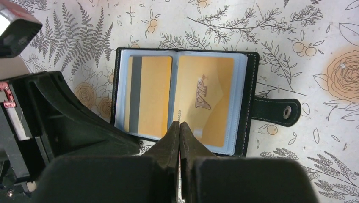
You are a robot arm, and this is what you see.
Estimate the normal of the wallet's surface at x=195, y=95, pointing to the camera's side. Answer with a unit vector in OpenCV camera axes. [-0.33, 0.01, -0.95]
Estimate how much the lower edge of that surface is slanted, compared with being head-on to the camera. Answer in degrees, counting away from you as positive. -1
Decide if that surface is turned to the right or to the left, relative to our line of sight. to the left
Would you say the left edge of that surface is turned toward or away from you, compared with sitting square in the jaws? away from me
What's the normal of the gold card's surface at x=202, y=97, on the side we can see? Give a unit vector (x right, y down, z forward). [-0.33, 0.01, -0.95]
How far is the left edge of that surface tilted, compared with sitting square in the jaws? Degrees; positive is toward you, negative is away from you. -18
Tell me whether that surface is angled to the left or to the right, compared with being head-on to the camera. to the left
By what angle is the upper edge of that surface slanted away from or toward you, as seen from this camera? 0°
